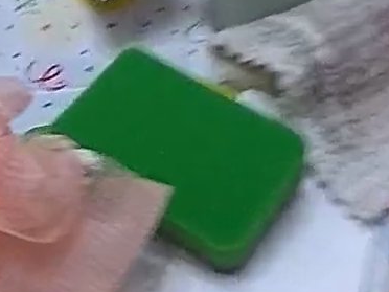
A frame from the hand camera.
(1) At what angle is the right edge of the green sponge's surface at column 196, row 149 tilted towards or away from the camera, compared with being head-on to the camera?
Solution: 0°.
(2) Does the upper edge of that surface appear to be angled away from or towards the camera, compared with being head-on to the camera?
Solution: Away.
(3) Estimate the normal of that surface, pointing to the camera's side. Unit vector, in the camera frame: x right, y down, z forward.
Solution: [-0.01, -0.53, -0.85]
